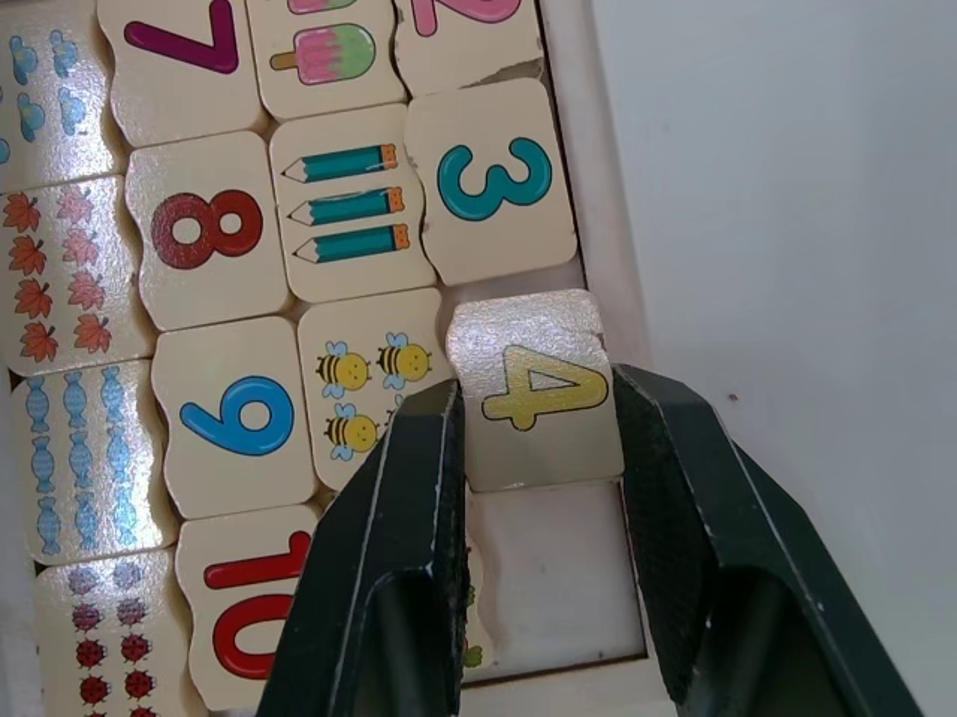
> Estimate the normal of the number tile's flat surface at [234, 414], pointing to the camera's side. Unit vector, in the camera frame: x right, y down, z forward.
x=-0.02, y=-0.01, z=-1.00
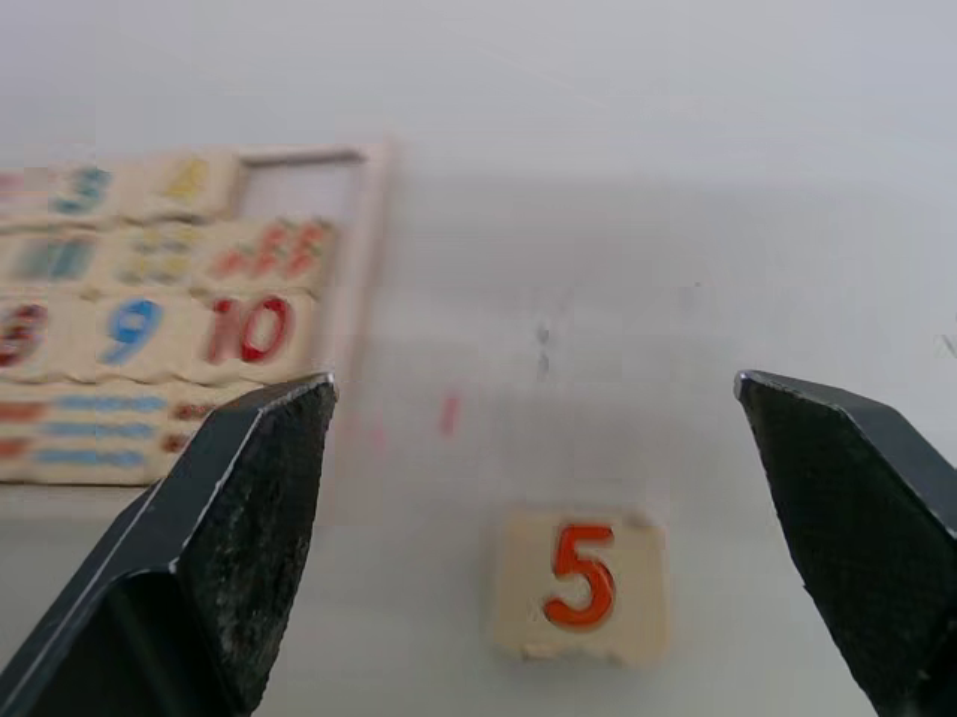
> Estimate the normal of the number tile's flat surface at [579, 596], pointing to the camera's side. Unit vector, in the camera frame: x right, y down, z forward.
x=-0.16, y=-0.47, z=-0.87
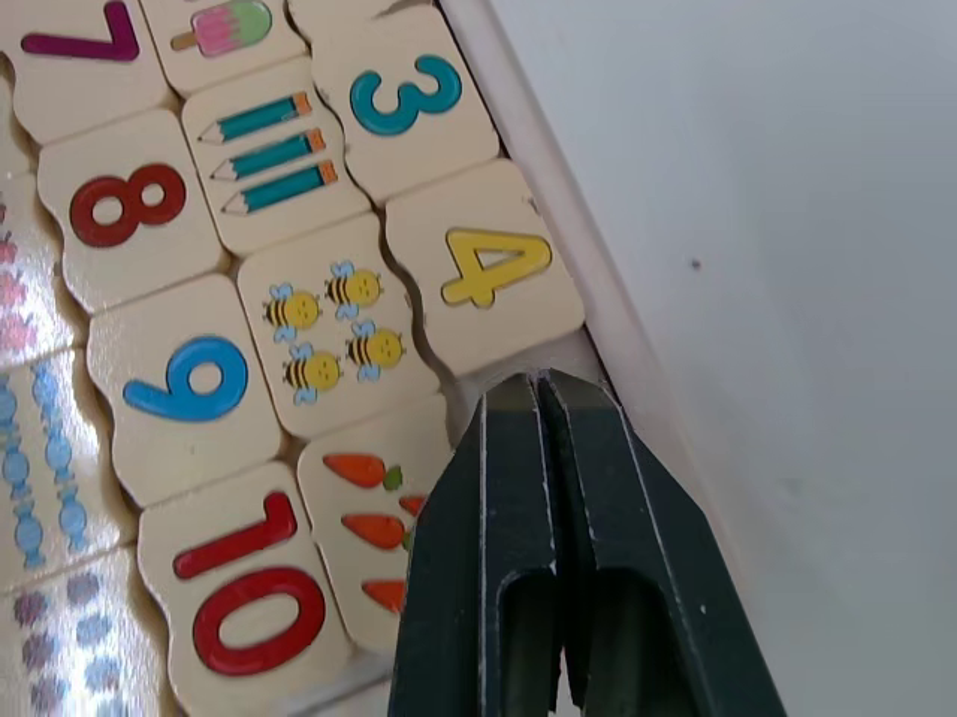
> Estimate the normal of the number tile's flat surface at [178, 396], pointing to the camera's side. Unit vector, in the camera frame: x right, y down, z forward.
x=0.00, y=-0.18, z=-0.98
